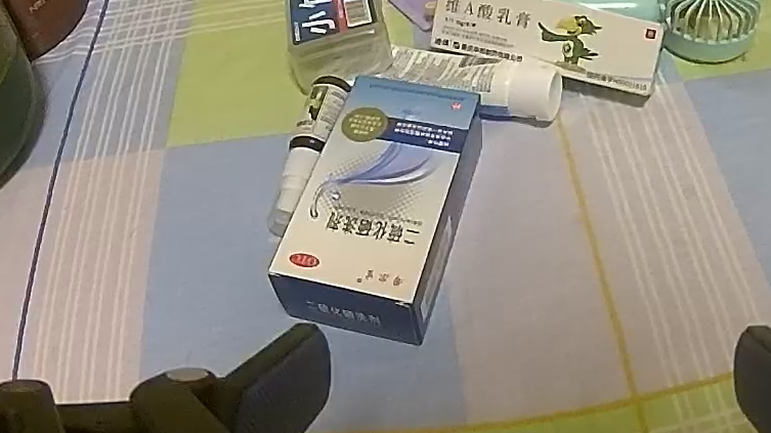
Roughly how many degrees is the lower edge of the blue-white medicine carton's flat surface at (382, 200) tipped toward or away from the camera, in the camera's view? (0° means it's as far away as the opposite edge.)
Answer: Toward by 37°
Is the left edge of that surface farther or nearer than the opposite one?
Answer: Farther
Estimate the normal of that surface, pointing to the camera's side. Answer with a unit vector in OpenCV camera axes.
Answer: x=-0.13, y=-0.57, z=-0.81
